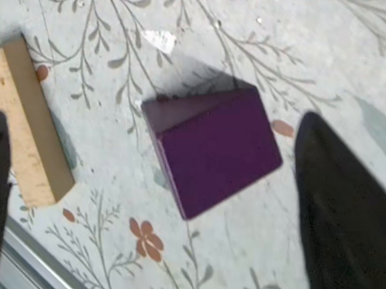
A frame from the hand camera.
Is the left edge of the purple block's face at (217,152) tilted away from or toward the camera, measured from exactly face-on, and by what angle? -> 20 deg toward the camera
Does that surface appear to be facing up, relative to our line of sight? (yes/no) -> No
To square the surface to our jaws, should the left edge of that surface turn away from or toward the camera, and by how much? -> Turn it 12 deg away from the camera
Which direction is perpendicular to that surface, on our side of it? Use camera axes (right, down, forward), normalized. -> [0.29, 0.30, -0.91]
